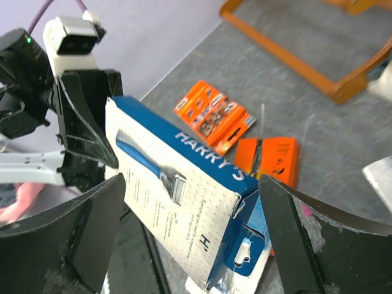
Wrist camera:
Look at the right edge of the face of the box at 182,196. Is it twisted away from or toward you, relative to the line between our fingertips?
Toward

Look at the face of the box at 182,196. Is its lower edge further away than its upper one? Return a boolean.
True

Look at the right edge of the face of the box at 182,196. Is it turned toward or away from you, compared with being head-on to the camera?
Toward

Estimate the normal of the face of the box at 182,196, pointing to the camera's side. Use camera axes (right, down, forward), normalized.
[-0.71, 0.21, -0.67]

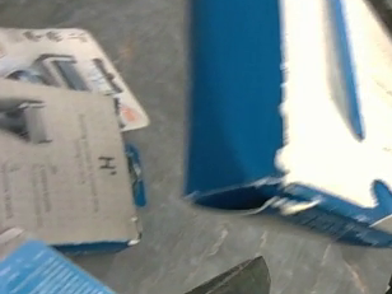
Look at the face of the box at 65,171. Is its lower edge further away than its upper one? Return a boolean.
False

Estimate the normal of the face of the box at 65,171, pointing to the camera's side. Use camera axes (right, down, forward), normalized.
[0.56, -0.38, -0.74]

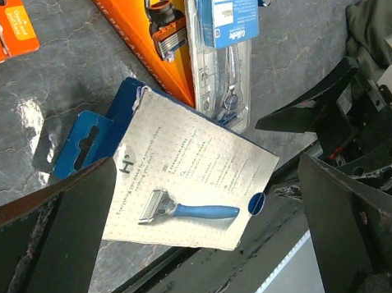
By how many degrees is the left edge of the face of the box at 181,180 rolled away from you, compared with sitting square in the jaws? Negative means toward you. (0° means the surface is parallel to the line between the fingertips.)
-40

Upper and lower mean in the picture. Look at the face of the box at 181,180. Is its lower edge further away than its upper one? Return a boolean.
True

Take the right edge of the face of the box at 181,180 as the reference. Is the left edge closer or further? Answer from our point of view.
Closer

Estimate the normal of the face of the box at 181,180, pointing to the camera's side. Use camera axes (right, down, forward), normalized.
[0.62, 0.34, -0.71]

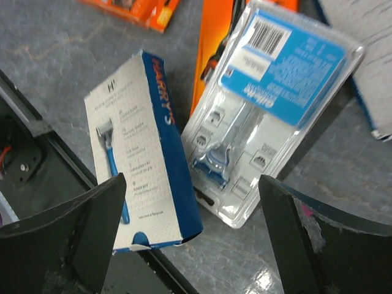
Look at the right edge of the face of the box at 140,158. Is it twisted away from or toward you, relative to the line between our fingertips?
Toward

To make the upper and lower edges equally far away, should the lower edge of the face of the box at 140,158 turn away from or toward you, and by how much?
0 degrees

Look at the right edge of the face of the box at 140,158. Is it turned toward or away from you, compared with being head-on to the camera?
Toward

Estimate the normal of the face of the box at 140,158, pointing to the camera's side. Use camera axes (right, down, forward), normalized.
[-0.59, -0.03, -0.81]

